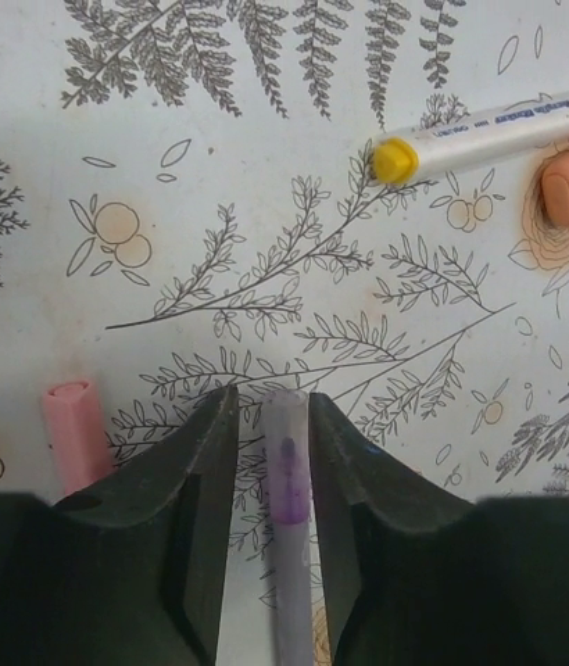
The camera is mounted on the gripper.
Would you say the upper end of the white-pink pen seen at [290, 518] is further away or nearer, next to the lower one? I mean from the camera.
nearer

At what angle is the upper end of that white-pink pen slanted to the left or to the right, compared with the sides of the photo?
3° to the left

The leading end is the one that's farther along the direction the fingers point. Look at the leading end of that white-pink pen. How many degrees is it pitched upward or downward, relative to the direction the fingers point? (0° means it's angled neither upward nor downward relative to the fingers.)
56° upward

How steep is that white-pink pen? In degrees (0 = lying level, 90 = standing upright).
1°

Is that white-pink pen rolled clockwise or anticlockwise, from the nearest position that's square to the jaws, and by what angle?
4° anticlockwise

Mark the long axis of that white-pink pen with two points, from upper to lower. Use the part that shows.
[283, 390] and [298, 665]

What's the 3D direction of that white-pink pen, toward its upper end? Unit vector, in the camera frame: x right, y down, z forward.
[-0.05, -0.96, -0.27]

